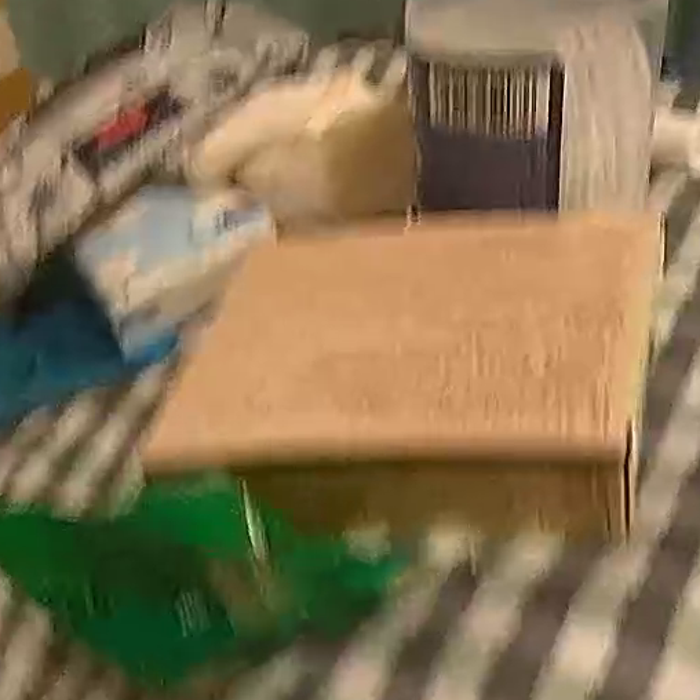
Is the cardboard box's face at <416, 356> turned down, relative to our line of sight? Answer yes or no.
no
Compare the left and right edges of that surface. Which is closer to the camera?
right
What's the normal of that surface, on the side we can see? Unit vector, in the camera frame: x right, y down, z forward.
(-0.28, -0.71, -0.65)
